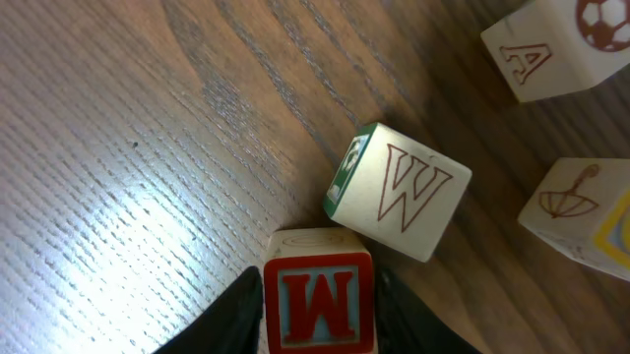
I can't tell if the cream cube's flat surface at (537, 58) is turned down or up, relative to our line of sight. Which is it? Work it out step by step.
Normal (right, down, forward): [-0.80, 0.60, -0.03]
Result: down
